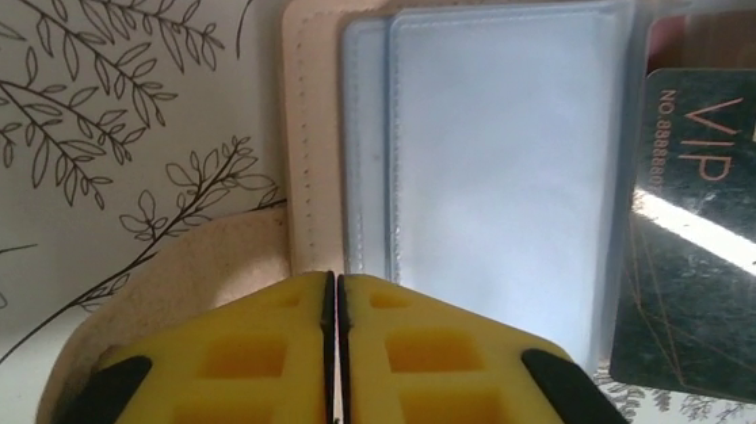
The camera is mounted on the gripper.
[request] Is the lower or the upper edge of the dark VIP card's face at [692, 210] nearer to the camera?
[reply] The upper edge.
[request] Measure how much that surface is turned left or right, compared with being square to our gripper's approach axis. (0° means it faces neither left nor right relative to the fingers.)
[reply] 11 degrees left.
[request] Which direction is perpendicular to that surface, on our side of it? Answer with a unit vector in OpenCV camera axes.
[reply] (-0.11, 0.41, -0.91)
